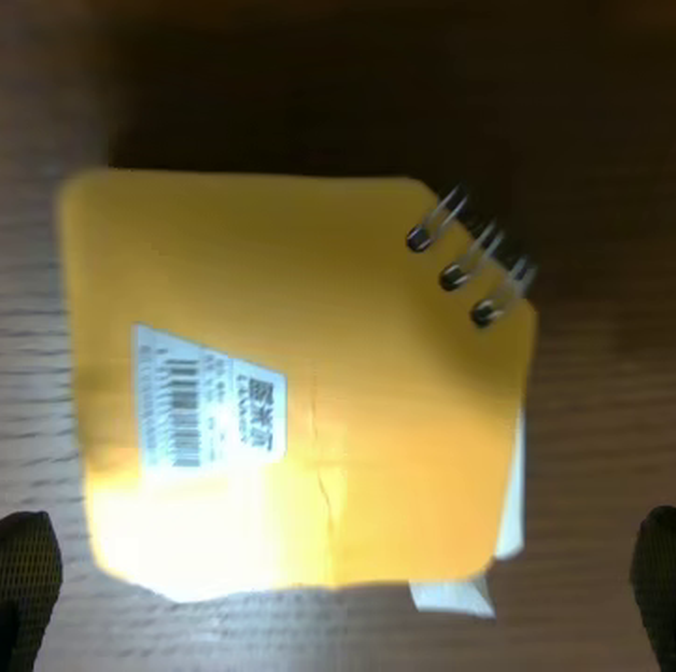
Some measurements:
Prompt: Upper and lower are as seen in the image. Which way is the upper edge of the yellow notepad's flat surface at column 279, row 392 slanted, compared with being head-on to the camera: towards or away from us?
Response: towards

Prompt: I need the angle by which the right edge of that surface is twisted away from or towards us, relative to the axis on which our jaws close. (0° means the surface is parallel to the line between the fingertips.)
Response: away by 3°

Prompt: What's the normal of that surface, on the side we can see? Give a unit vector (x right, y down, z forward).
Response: [0.04, 0.31, -0.95]

